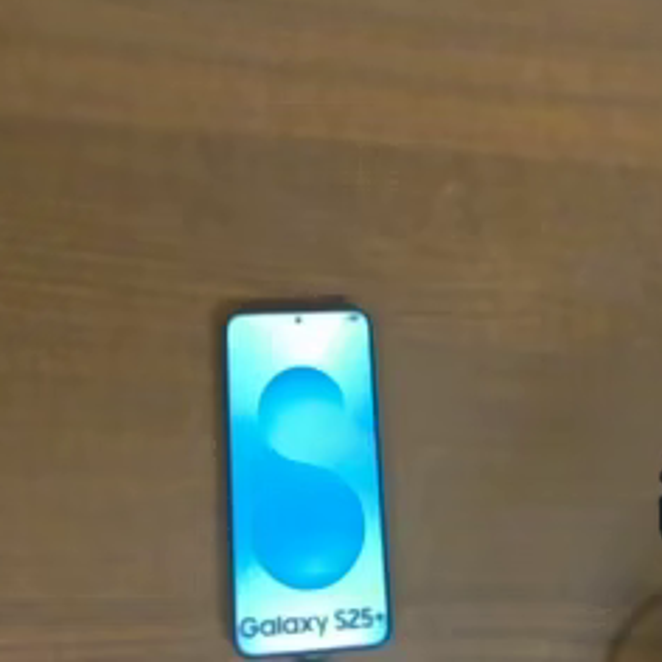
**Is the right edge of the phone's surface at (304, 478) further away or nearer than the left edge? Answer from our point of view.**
Further away.

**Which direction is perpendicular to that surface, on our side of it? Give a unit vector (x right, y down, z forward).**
x=0.20, y=-0.07, z=-0.98

